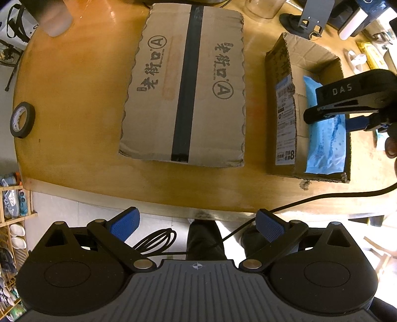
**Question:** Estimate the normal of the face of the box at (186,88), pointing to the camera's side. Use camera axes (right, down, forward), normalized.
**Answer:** (0.08, -0.05, -1.00)

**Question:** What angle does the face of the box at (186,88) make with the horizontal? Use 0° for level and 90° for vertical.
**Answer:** 1°

